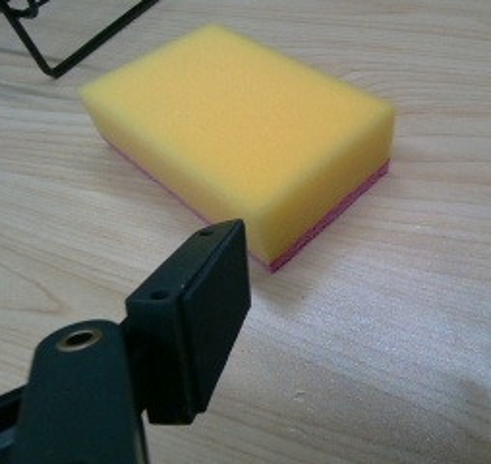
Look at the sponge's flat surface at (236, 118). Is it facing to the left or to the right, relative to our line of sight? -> to the left
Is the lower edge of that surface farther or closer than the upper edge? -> closer
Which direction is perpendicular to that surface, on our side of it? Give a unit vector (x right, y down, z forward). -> x=-0.22, y=-0.60, z=-0.77
